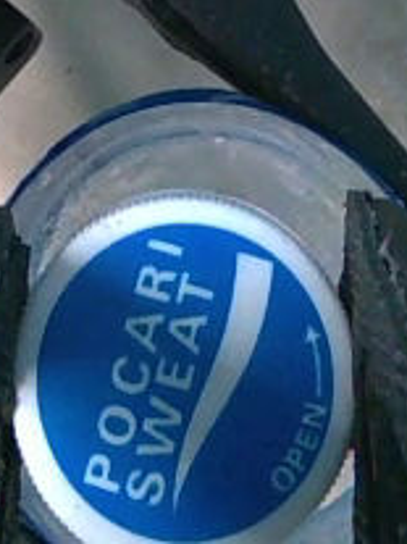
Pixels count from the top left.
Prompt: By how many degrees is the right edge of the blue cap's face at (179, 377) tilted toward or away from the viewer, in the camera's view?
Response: 0°

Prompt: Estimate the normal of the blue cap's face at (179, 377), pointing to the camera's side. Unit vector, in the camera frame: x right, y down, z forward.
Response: [0.03, 0.04, -1.00]

